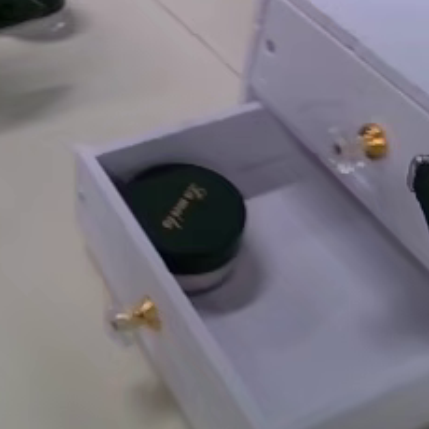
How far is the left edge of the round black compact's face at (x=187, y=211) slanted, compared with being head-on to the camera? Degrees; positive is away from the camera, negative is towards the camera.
-10
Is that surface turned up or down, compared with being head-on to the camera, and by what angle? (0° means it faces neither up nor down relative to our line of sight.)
41° up
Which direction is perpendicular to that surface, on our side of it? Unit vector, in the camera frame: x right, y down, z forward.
(0.15, -0.65, -0.75)
